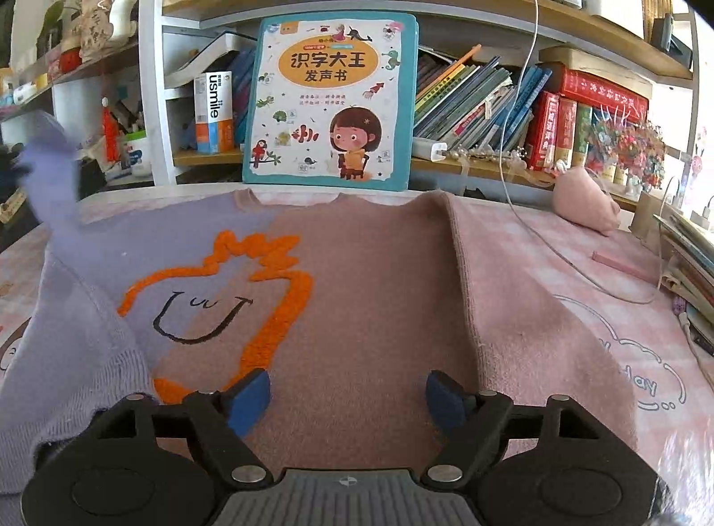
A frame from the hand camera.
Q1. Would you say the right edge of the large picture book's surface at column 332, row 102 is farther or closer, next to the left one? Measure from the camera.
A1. Closer.

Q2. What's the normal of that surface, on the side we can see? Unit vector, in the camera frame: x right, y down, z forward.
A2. (-0.13, 0.19, -0.97)

